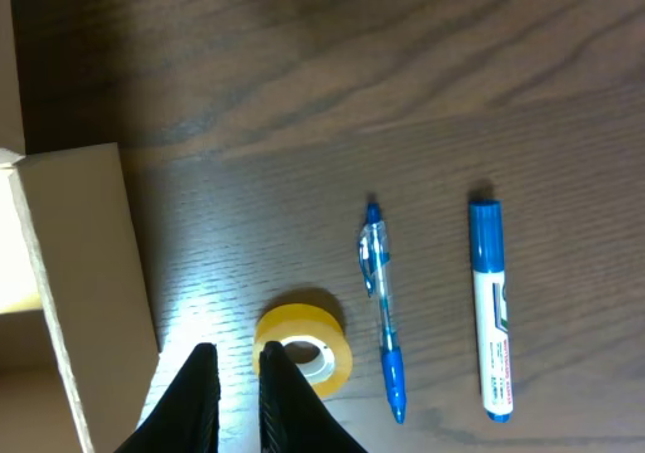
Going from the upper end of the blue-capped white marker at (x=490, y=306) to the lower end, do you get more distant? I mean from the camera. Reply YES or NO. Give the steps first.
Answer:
Ends: lower (x=499, y=422); upper (x=482, y=201)
Axis, upper to lower (right, down, forward): x=0.17, y=0.94, z=0.28
Result: YES
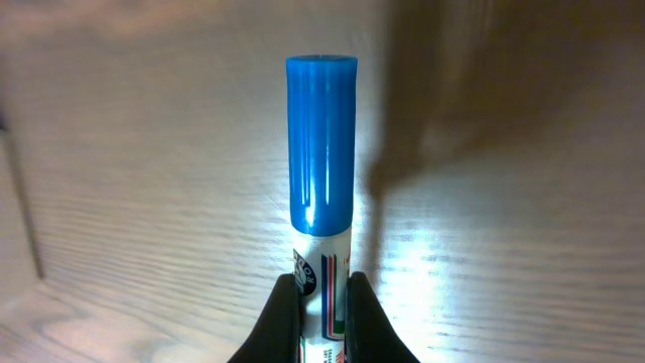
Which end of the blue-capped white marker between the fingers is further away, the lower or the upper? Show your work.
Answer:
Ends: upper (x=318, y=55); lower (x=325, y=362)
Axis, lower to upper (right, down, forward): x=-0.02, y=-0.94, z=-0.33
Result: Lower
